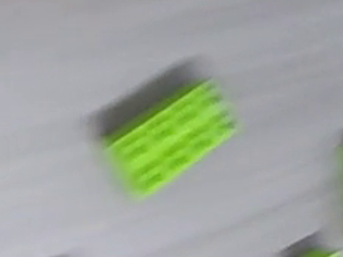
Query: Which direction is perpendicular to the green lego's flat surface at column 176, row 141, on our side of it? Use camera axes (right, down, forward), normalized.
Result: x=0.50, y=0.00, z=-0.87
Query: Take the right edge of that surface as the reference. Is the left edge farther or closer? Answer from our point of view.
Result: closer
